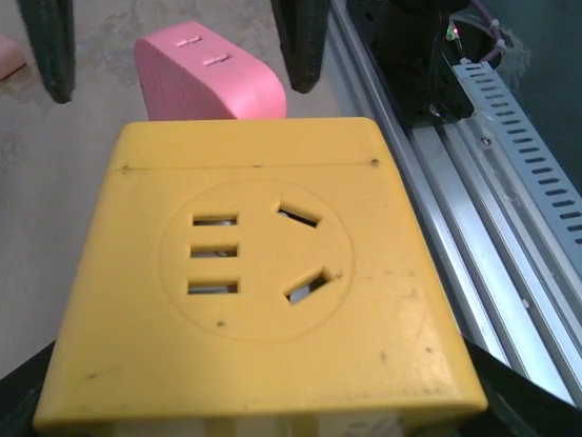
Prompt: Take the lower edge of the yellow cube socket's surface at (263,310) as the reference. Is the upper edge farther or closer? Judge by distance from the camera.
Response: Farther

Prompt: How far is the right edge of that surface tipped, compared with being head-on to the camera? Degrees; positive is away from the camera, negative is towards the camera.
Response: 1

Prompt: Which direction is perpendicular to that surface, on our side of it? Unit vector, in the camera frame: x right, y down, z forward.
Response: [0.06, -0.62, -0.78]

